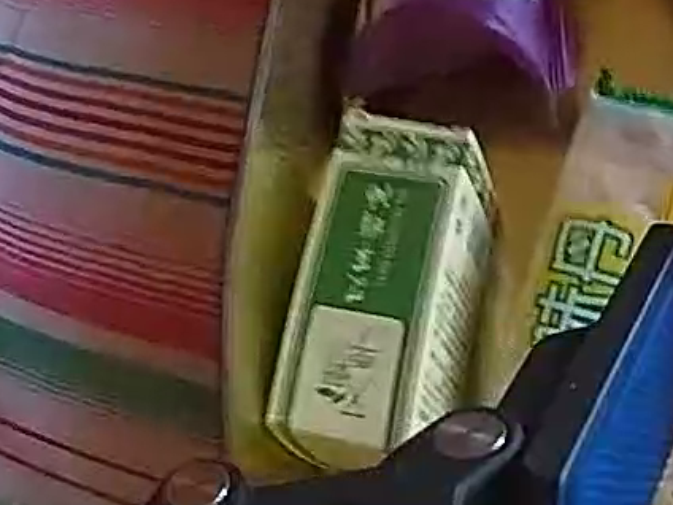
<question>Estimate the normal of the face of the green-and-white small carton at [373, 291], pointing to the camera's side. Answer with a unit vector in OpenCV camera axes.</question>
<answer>x=-0.28, y=-0.42, z=-0.86</answer>
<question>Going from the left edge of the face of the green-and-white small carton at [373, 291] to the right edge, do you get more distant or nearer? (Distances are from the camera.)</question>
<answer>Nearer.</answer>
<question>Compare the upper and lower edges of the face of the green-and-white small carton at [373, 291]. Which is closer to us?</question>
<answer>The lower edge.</answer>
